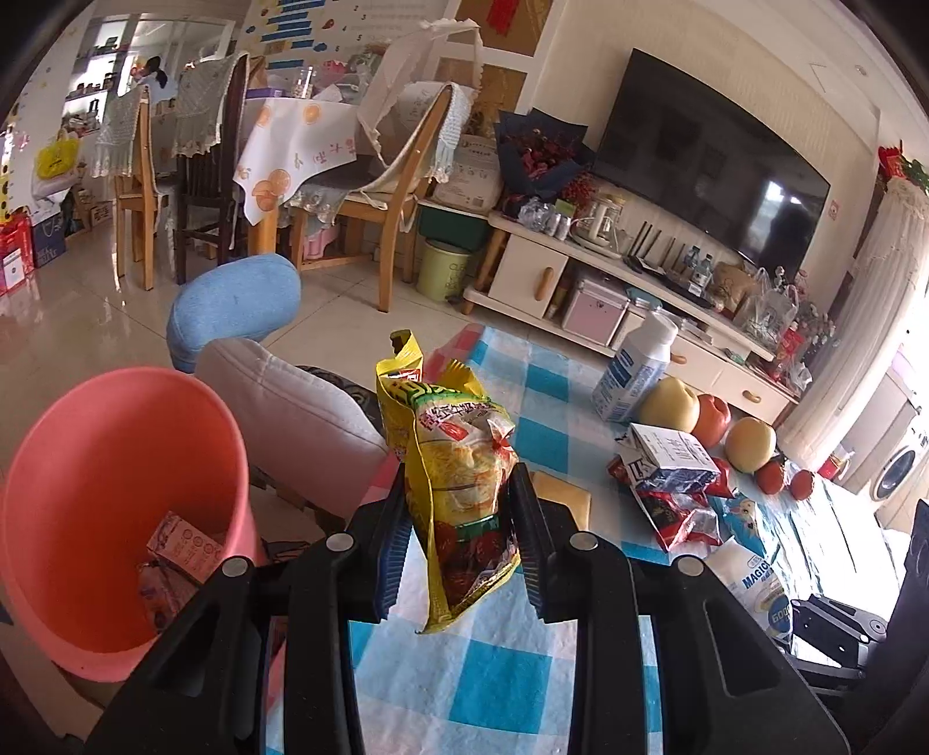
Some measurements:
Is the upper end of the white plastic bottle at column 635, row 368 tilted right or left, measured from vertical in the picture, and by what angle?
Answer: right by 30°
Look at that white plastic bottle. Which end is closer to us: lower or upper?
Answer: the upper end
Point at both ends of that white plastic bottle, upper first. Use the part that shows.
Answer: column 664, row 315 and column 604, row 420
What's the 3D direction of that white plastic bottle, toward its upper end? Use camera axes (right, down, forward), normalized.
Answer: (0.29, -0.81, -0.52)
